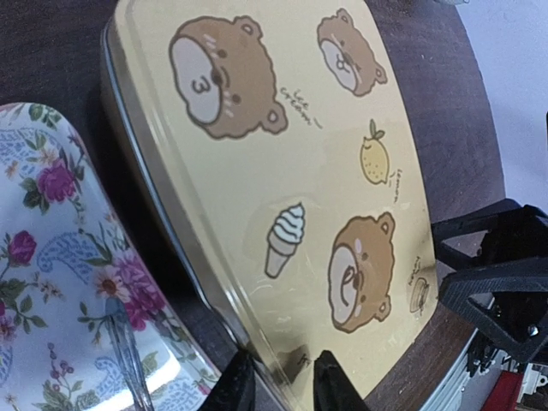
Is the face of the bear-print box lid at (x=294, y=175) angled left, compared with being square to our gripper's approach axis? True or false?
false
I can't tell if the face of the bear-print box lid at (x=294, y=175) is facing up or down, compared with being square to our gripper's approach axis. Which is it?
up
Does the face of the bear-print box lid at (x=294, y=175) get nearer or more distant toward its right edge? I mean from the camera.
more distant
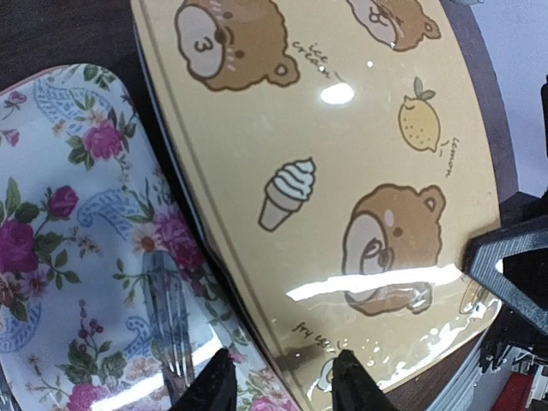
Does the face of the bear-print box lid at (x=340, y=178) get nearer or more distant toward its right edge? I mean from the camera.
more distant
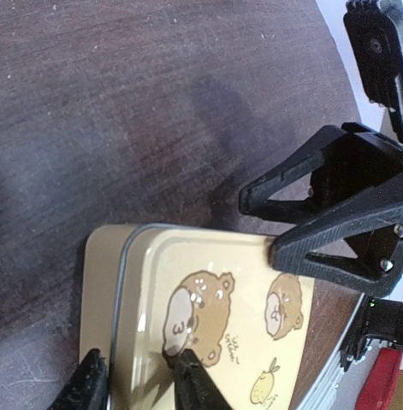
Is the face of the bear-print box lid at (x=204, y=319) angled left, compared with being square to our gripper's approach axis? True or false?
false
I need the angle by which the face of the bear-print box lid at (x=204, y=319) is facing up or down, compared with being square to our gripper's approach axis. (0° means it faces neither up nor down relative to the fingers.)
up by 25 degrees
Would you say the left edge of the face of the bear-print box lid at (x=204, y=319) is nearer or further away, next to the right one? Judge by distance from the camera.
nearer
